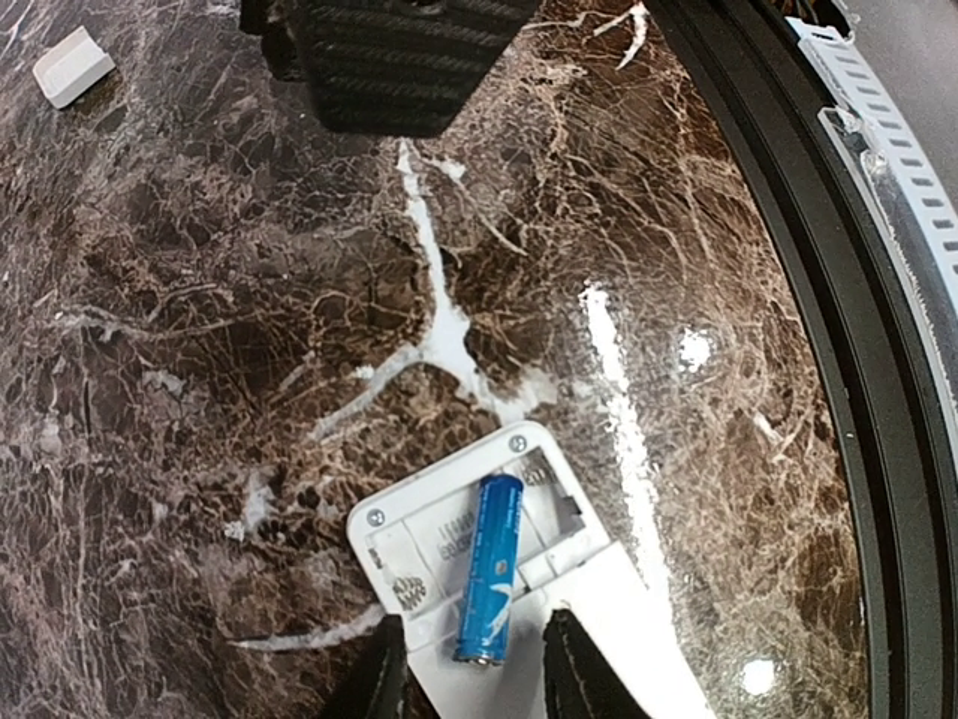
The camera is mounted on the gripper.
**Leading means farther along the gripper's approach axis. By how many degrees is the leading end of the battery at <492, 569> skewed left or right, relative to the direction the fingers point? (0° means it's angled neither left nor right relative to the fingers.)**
9 degrees right

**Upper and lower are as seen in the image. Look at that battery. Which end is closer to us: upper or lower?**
lower

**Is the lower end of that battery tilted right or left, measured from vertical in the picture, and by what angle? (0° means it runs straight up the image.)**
7 degrees left

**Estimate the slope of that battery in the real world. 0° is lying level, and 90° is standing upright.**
22 degrees

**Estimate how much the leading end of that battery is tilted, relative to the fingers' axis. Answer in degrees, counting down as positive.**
-26

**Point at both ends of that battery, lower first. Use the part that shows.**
<479, 664> and <503, 474>

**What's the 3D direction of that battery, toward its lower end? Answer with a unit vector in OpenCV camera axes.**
x=-0.12, y=0.76, z=-0.64

